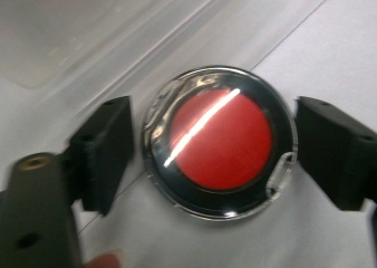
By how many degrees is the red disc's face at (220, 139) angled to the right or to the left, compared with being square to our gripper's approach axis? 1 degree right.
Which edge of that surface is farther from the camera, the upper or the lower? Upper.
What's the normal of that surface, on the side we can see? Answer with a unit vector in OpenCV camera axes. x=-0.02, y=-0.18, z=-0.98
